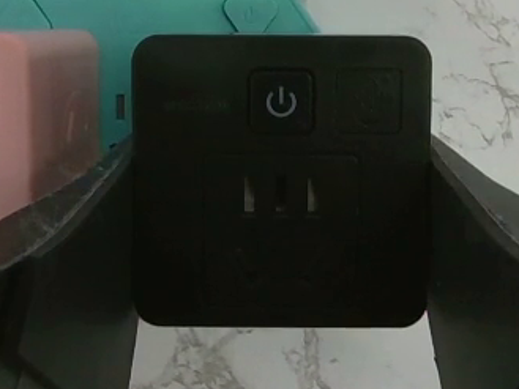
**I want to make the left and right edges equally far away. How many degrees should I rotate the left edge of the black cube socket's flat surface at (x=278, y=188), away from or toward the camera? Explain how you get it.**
Normal (right, down, forward): [-0.04, 0.22, -0.97]
Result: turn it toward the camera by 1 deg

